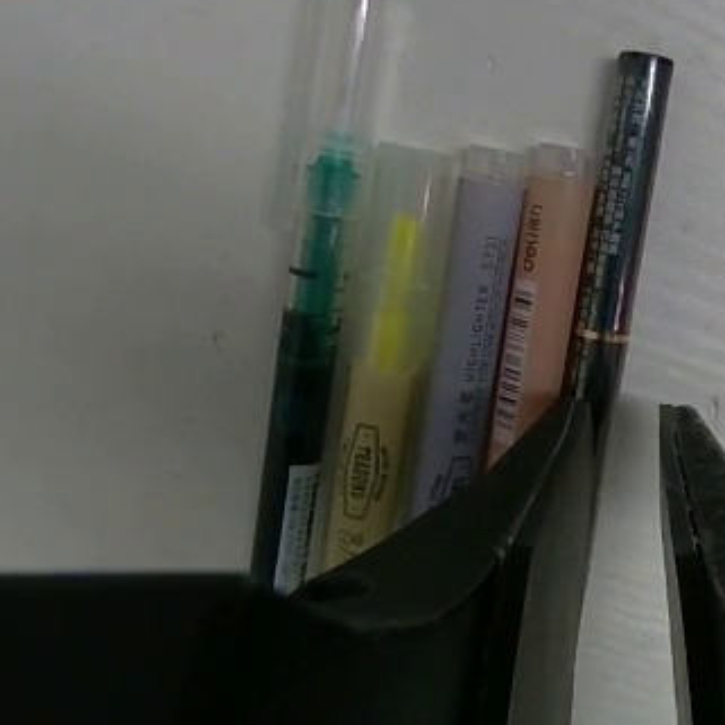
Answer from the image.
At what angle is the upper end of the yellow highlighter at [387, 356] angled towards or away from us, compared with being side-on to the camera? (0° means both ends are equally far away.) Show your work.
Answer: Ends: upper [421, 149]; lower [353, 570]
Axis, lower to upper (right, down, forward): x=0.14, y=-0.98, z=-0.15
Result: 8 degrees towards us
